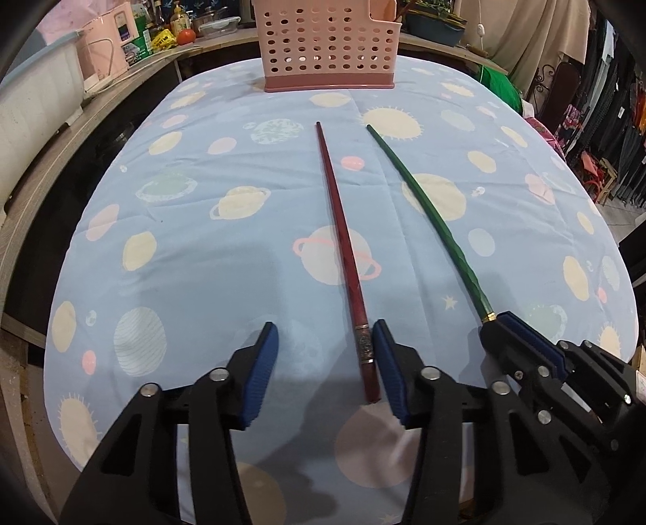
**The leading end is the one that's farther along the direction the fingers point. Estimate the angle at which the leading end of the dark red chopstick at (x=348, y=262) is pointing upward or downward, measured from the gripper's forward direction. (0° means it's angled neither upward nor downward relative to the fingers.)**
46 degrees upward

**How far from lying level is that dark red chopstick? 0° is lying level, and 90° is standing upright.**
0 degrees

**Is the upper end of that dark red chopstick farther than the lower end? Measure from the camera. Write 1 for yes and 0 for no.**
1

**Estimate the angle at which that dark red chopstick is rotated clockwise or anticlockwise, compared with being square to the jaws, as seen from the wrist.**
10 degrees anticlockwise

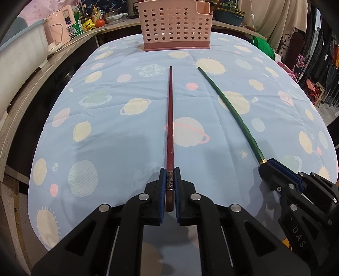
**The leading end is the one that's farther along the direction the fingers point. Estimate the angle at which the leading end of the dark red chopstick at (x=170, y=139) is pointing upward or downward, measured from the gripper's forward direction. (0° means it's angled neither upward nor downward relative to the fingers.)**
42 degrees upward

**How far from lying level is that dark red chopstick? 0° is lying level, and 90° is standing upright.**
2 degrees

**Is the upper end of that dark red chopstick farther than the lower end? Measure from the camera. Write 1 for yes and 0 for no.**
1

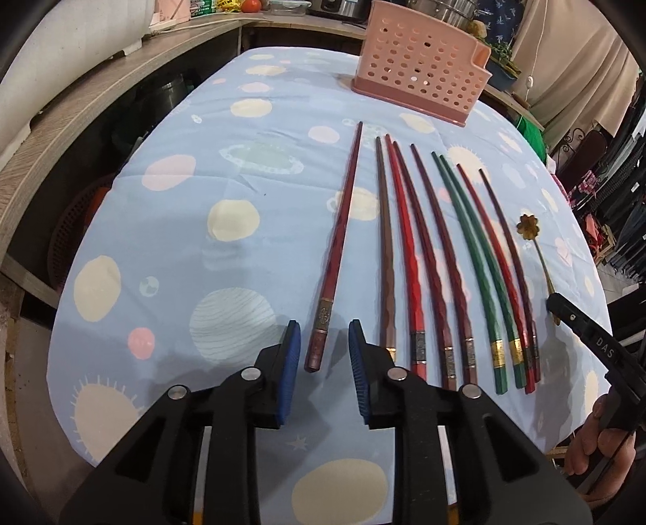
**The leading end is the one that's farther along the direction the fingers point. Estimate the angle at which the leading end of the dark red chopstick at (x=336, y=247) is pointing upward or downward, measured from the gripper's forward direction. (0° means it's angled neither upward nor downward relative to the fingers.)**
45 degrees upward

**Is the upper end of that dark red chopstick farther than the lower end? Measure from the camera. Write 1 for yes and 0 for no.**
1

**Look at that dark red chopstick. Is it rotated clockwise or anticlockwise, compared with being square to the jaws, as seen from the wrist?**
Clockwise

